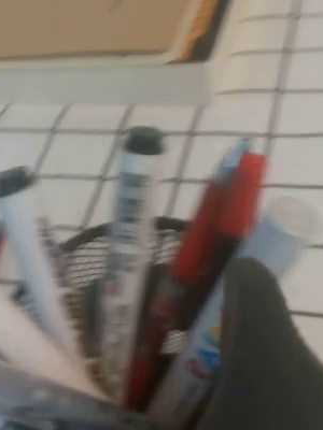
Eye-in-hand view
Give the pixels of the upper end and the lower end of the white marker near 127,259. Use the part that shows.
144,126 and 109,400
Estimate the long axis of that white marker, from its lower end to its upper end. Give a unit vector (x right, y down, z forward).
(0.13, -0.92, -0.36)
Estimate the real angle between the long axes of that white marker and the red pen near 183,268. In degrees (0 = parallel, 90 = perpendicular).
17°.
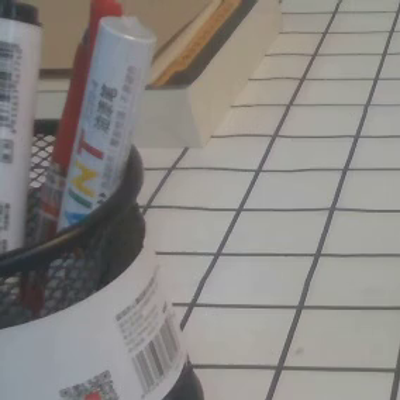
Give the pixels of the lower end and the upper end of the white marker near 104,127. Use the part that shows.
76,234 and 133,17
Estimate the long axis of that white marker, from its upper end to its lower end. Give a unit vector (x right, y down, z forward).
(-0.30, 0.85, 0.44)
